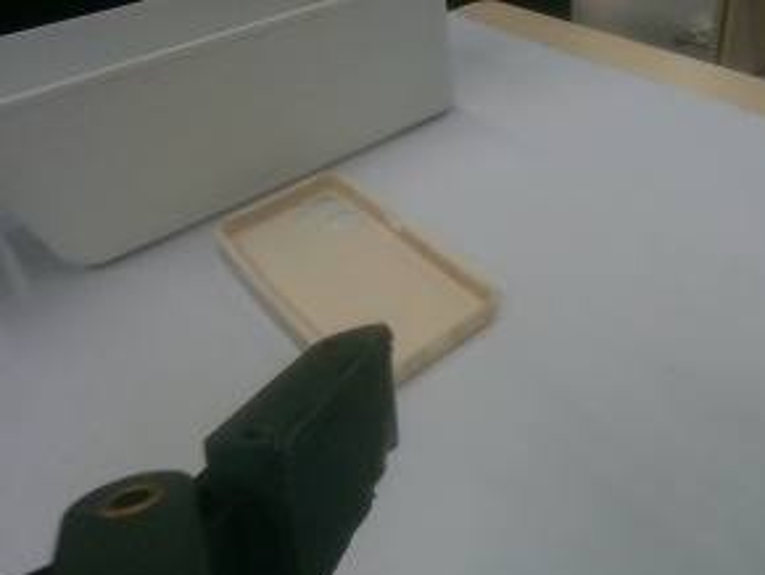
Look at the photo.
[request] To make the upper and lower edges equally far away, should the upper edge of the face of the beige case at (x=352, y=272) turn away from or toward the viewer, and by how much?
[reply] Turn it 50° toward the viewer
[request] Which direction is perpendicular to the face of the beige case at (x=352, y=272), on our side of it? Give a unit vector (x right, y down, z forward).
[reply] [-0.25, -0.72, -0.65]
